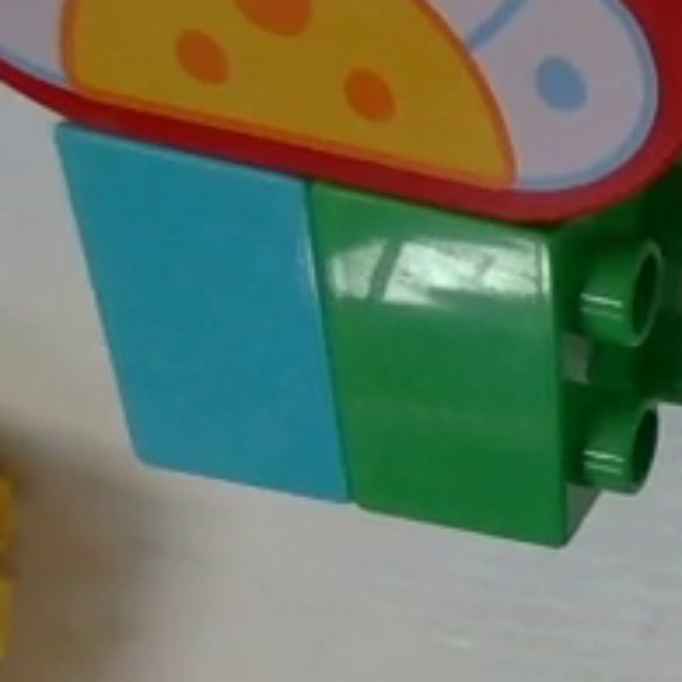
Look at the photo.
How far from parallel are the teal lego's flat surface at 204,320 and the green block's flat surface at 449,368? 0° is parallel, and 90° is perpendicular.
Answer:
1°
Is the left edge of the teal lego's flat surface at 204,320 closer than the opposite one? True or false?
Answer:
False
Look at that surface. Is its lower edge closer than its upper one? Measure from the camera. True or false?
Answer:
False
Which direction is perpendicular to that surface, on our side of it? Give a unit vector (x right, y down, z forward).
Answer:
[-0.48, 0.48, -0.74]
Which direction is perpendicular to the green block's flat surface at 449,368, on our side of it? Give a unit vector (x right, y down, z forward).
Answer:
[-0.46, 0.48, -0.75]
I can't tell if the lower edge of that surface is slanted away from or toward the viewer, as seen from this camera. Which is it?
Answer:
Away from the viewer
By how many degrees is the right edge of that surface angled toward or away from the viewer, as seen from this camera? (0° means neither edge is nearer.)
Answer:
Toward the viewer by 29°
